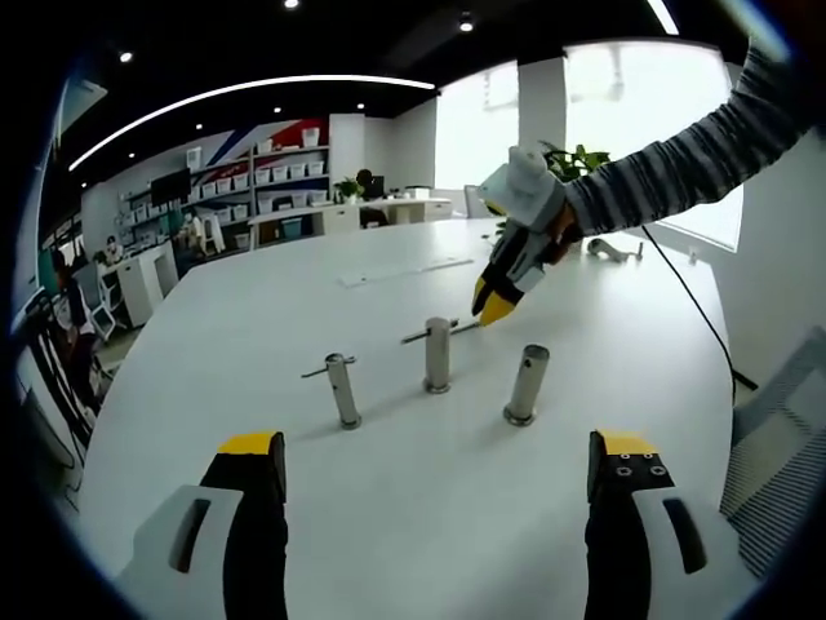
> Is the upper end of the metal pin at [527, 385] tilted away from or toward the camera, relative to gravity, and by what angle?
2 degrees toward the camera
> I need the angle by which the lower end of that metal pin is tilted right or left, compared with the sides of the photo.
15 degrees left
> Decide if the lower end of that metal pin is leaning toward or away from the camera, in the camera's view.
Away from the camera
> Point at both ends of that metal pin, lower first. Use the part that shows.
[516, 425] and [537, 345]
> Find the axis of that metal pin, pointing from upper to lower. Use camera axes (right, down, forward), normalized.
x=0.05, y=0.89, z=0.45
